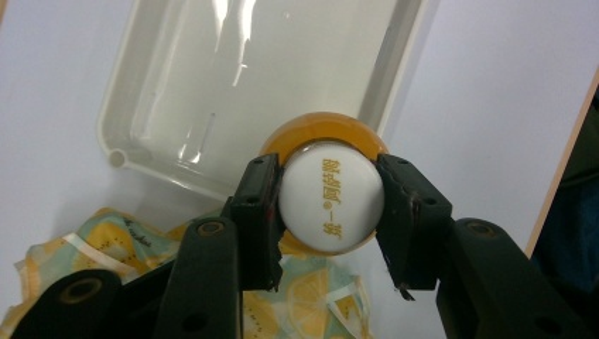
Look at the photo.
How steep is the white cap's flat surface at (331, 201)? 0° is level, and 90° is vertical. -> 1°
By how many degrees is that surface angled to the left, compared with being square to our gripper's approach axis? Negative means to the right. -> 2
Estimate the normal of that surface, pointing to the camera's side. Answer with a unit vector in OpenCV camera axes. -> (-0.04, 0.04, -1.00)
